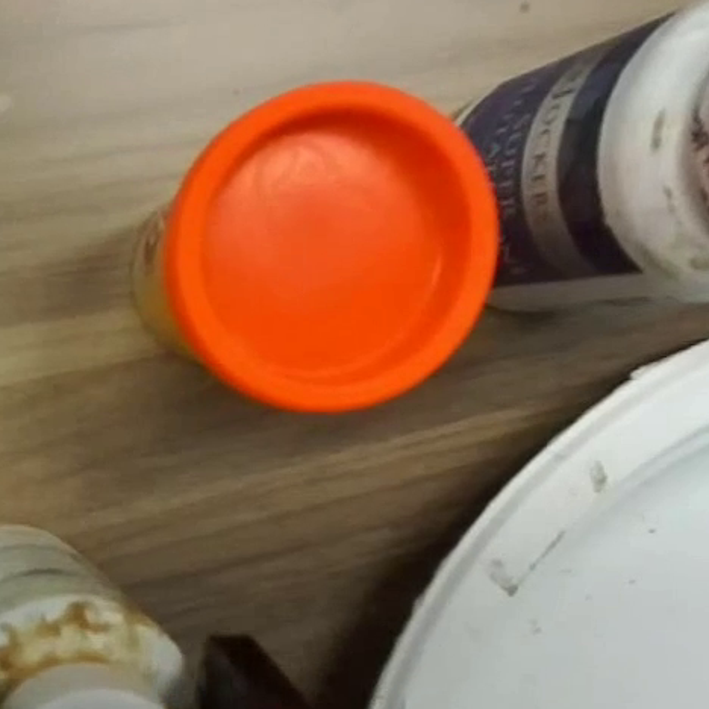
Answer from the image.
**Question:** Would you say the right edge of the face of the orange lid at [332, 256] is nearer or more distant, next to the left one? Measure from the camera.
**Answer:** more distant

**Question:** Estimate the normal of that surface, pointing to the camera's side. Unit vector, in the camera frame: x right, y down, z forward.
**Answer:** (0.47, 0.01, -0.88)

